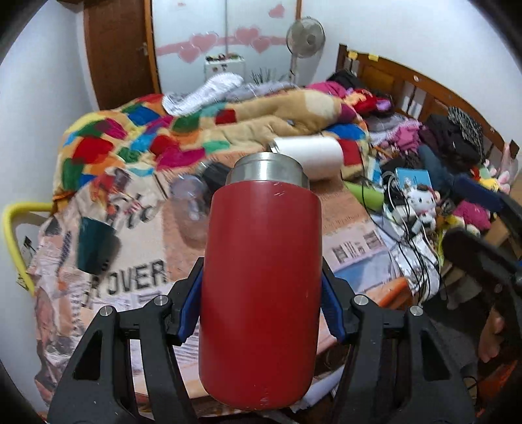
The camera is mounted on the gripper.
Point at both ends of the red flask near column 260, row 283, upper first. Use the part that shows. column 269, row 152 and column 250, row 410
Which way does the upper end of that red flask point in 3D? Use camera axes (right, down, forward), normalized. [0.07, -0.95, 0.32]
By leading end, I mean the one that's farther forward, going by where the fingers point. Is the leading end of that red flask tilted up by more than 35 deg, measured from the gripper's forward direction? Yes
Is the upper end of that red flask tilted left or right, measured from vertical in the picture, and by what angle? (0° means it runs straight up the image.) 4 deg right
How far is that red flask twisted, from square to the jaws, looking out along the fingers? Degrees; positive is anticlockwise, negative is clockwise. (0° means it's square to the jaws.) -5
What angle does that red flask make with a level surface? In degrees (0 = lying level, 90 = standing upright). 19 deg
